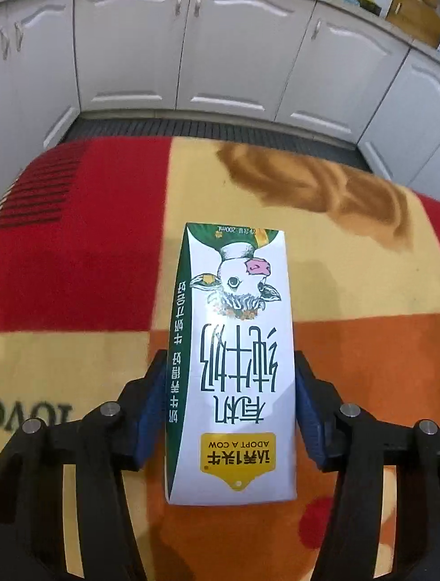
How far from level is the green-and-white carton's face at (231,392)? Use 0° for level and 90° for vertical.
6°
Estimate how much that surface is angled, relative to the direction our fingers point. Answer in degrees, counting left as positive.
-6
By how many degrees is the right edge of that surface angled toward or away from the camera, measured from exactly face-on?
6° away
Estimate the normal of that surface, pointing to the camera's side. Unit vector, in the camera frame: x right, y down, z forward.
(0.07, -0.37, -0.93)
